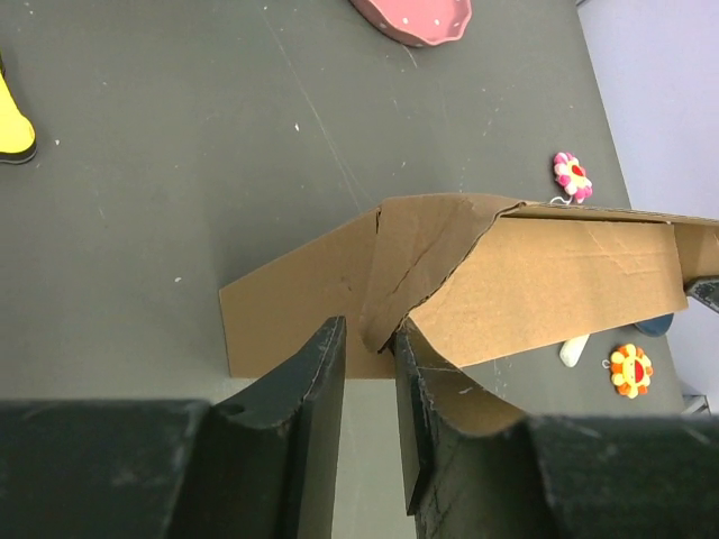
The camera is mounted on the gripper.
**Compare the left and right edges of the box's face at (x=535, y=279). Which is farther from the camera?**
right

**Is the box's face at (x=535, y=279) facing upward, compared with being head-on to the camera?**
yes

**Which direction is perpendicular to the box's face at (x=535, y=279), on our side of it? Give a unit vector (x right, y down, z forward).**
x=0.54, y=-0.22, z=-0.82

